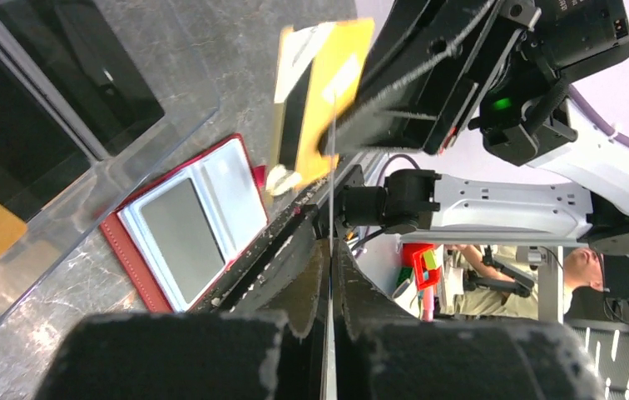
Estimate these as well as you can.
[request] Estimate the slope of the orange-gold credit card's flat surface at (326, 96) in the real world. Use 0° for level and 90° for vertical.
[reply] 38°
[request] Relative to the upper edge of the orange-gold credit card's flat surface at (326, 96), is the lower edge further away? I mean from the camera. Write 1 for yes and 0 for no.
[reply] 1
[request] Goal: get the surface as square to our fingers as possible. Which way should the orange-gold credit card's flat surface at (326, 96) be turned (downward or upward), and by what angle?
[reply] 0°
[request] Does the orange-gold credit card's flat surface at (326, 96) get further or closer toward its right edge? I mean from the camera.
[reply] further
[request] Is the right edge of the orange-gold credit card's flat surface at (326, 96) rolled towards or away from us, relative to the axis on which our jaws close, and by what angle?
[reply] 44° away from us
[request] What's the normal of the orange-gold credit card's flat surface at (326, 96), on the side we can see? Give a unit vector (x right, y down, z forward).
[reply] [0.67, 0.55, -0.50]
